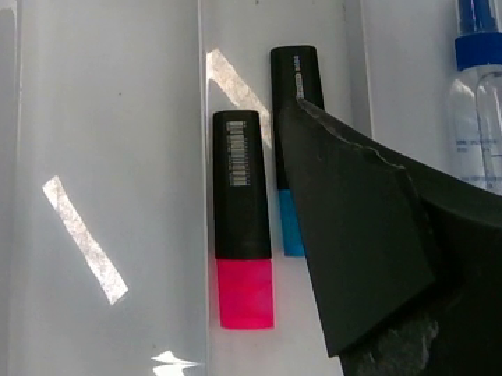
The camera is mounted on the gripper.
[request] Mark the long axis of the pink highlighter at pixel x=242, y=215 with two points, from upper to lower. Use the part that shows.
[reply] x=234, y=111 and x=250, y=329
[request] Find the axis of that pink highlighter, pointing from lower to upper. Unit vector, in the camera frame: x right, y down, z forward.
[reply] x=-0.06, y=-1.00, z=0.03
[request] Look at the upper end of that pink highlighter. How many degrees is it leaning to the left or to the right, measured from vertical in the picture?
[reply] to the left by 4°
